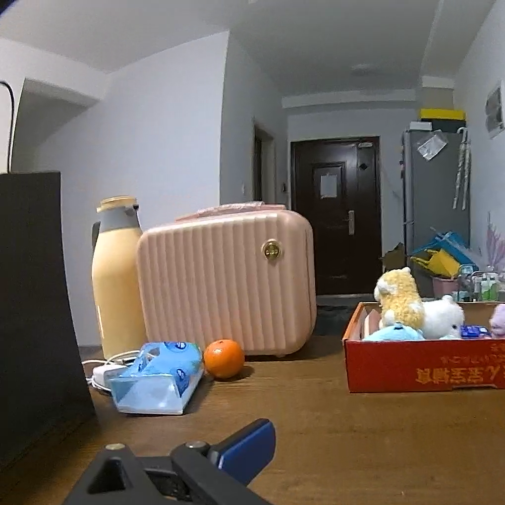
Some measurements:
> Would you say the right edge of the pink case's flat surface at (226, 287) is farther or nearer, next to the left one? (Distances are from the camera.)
Nearer.
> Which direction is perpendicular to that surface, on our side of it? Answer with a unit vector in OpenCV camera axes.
(-0.28, 0.07, -0.96)
